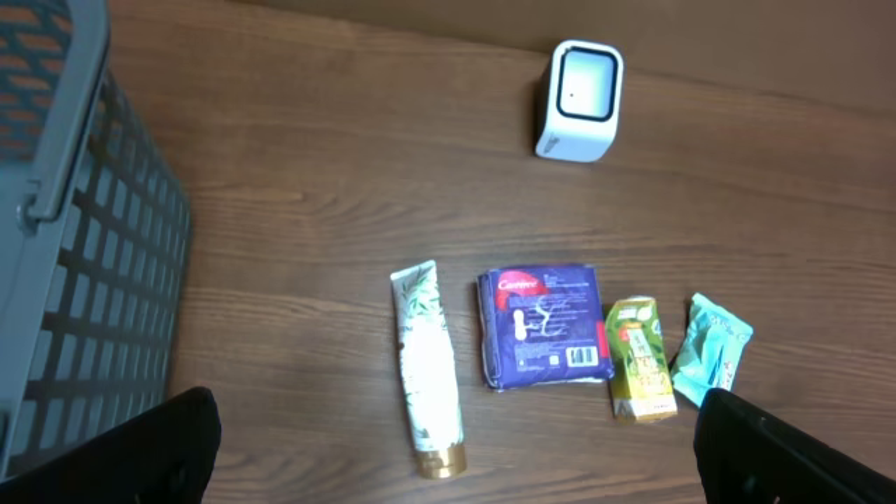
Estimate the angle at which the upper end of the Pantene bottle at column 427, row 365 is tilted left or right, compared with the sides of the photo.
9° left
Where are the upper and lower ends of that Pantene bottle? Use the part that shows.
column 412, row 263 and column 444, row 477
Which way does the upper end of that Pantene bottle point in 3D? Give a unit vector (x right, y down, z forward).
(-0.16, -0.97, 0.18)
